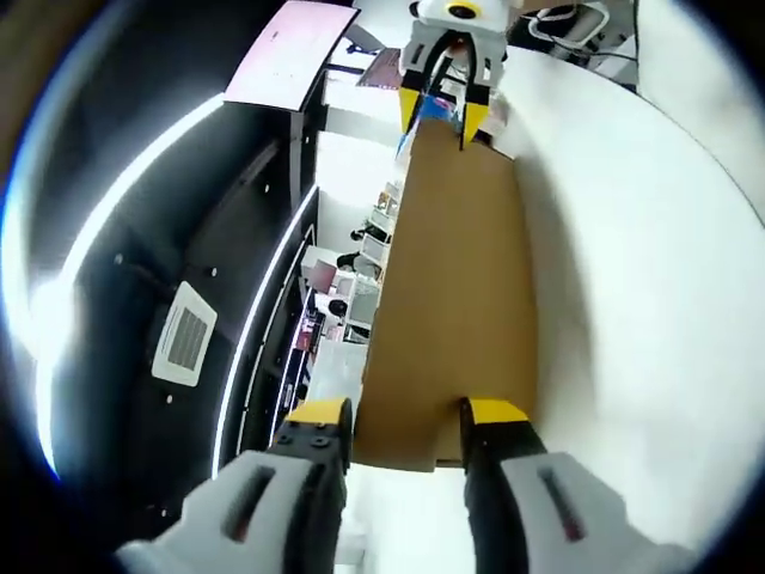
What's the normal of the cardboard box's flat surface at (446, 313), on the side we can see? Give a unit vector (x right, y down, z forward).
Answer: (0.25, -0.37, -0.89)
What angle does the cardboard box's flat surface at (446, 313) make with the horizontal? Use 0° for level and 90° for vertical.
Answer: 87 degrees
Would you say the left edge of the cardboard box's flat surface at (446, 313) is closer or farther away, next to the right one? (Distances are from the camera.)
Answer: Closer
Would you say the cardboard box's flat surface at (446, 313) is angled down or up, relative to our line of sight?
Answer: Up
